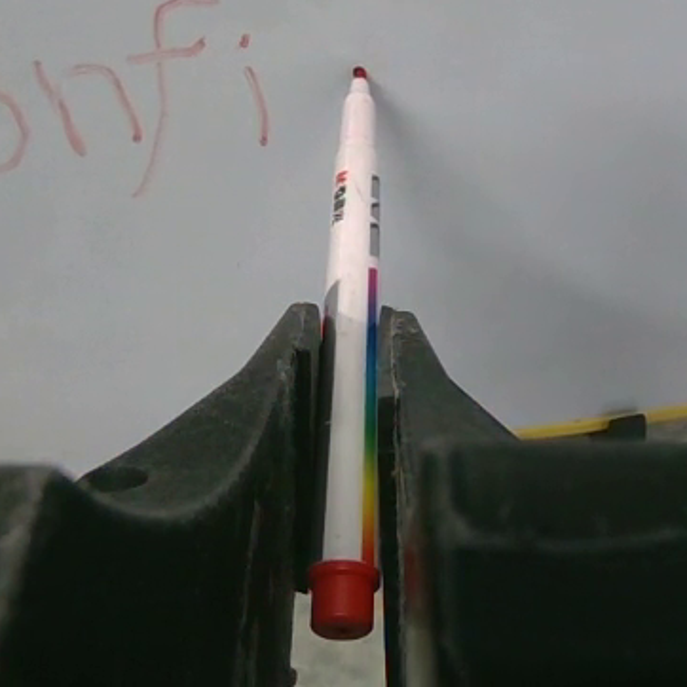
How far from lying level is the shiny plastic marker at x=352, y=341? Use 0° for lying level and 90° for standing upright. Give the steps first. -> Ends: lower x=345, y=638; upper x=359, y=67
Axis, upper to lower (right, down, forward): (-0.02, 0.72, -0.69)
Up: (0.06, -0.15, -0.99)
Result: 35 degrees
